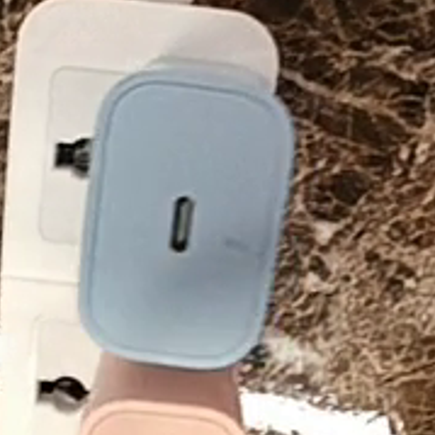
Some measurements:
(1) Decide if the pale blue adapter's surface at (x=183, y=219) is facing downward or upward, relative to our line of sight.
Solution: Down.
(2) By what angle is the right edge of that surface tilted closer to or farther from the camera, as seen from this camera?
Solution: 3 degrees closer.
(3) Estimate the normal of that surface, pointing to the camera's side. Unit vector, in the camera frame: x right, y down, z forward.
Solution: (0.00, 0.22, -0.98)
